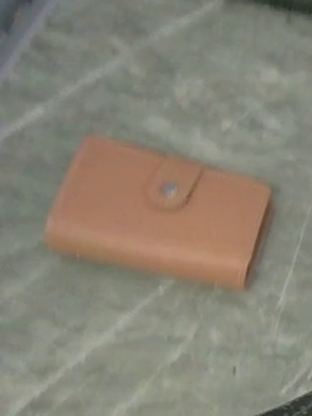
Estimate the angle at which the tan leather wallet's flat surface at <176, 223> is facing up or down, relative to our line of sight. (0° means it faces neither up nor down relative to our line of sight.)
19 degrees up

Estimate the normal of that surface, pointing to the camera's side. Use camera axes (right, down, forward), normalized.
(-0.12, -0.34, -0.93)

